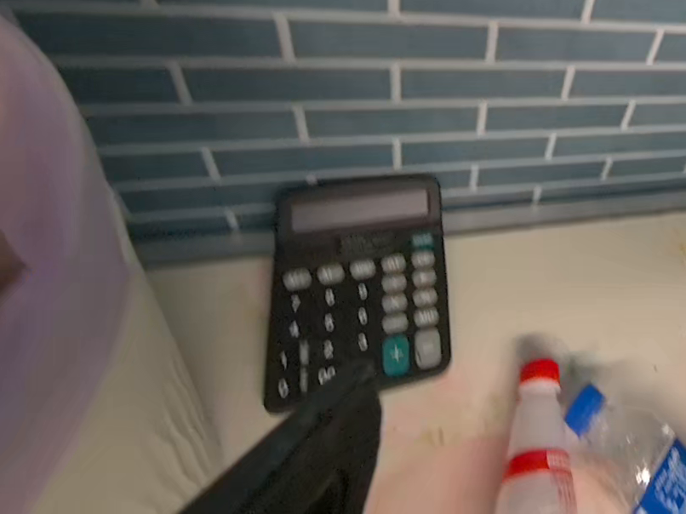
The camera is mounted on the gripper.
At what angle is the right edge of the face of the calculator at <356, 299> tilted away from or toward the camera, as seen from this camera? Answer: toward by 4°
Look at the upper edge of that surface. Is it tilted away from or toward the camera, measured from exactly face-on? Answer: away
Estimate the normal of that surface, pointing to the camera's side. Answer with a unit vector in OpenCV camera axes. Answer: (-0.09, -0.32, -0.94)
